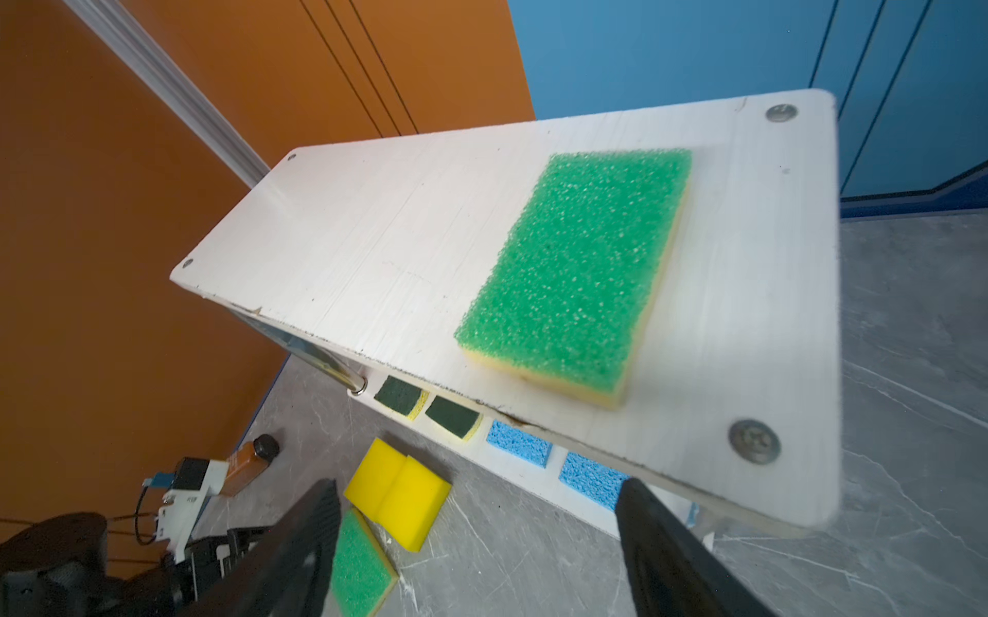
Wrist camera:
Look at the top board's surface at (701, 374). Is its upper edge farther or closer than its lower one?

Farther.

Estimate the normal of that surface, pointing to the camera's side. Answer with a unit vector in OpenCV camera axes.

[-0.34, -0.57, -0.75]

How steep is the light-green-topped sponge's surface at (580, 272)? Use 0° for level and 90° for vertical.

1 degree.

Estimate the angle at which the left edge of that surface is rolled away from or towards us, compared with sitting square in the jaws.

23 degrees away.

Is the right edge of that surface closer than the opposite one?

Yes.

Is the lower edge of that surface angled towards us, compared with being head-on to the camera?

Yes.

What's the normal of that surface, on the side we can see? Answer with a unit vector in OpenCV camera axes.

[-0.36, -0.56, -0.75]

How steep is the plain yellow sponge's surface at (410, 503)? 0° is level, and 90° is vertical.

1 degree.

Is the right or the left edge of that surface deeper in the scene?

Left.

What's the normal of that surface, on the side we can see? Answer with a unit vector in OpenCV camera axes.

[-0.35, -0.56, -0.75]

